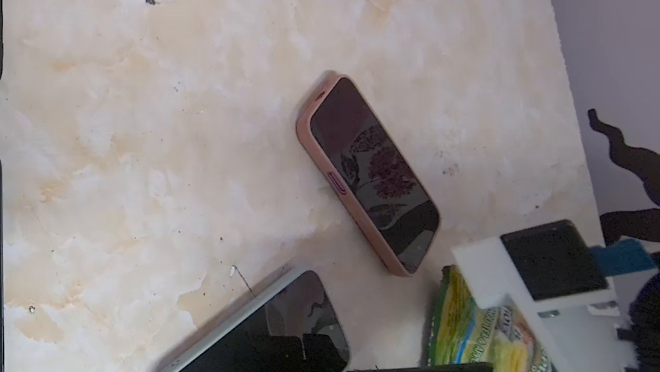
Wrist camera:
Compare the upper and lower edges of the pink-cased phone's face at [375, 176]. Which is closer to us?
Lower

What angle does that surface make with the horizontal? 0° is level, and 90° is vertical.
1 deg

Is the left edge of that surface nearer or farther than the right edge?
Nearer

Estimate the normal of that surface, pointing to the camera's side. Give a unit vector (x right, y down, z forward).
x=0.79, y=-0.15, z=-0.60

